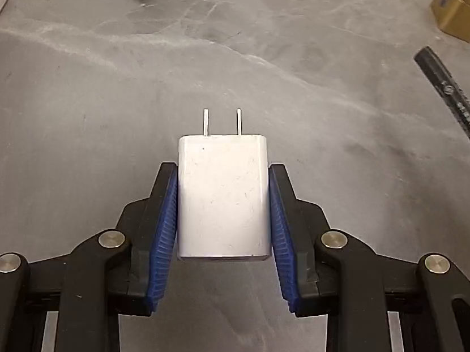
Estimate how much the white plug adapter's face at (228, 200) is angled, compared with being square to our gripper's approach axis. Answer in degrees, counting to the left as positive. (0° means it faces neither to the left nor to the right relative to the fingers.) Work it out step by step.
Normal (right, down, forward): [0.05, -0.16, -0.99]
Fingers: [-0.05, -0.51, 0.86]
Result: 0
